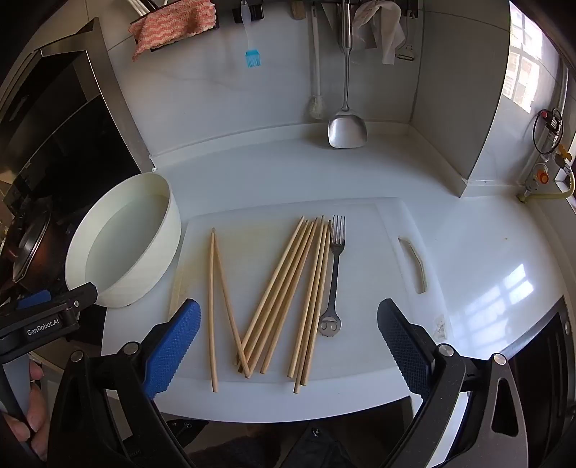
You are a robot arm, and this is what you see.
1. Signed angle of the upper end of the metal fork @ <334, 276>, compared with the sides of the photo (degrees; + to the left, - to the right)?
-6
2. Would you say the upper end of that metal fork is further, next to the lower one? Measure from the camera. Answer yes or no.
yes
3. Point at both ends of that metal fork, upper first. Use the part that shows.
<339, 216> and <327, 336>
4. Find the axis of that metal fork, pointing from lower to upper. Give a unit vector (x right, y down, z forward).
(0.19, -0.79, 0.58)
